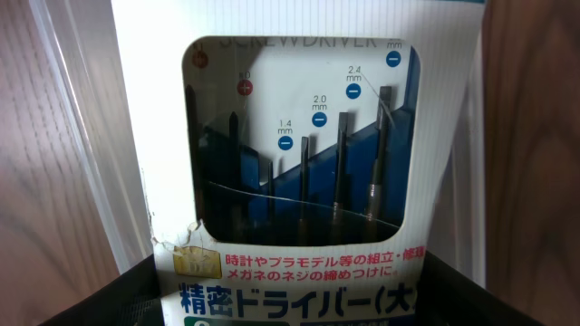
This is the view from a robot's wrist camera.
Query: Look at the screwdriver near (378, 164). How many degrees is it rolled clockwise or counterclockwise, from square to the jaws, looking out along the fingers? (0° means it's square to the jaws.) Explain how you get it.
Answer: Ends: upper (387, 86); lower (369, 241)
Axis, lower to upper (right, down, forward): (0.08, -0.99, -0.11)
Fingers: (0.00, -0.42, 0.91)
Result: Clockwise by 4°.
